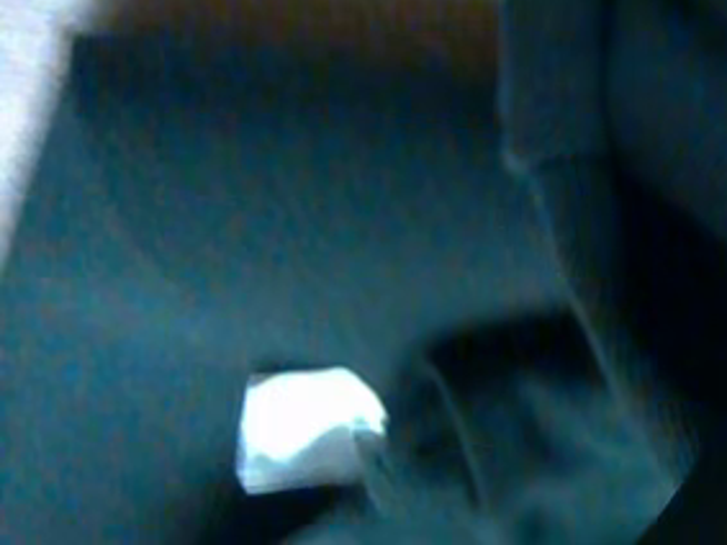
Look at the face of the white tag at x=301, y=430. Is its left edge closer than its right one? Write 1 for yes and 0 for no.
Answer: 0
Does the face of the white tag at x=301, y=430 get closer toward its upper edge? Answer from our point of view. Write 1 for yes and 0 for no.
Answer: 1
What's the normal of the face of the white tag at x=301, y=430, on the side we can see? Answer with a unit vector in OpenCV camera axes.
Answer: x=-0.29, y=0.58, z=-0.76
